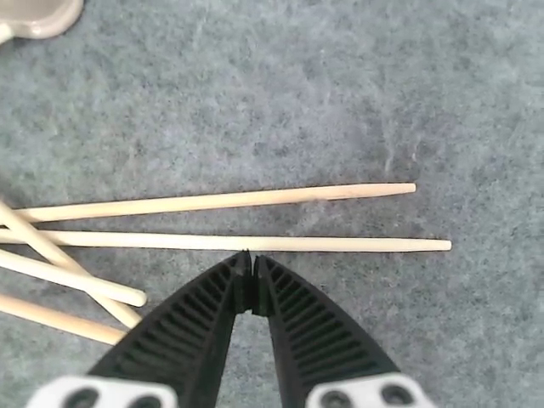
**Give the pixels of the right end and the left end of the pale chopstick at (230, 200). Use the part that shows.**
(415, 186) and (17, 216)

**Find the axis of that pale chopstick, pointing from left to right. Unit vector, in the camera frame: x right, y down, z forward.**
x=1.00, y=-0.08, z=0.05

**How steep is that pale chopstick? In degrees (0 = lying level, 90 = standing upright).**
0 degrees

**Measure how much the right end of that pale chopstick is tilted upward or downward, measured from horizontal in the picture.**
4 degrees up

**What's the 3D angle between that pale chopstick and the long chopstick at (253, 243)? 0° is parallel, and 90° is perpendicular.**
6 degrees

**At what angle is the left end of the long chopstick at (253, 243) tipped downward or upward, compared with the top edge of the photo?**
1 degree up

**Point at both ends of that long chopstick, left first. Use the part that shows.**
(40, 239) and (451, 247)

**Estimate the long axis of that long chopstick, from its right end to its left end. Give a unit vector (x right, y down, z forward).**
x=-1.00, y=-0.03, z=-0.03

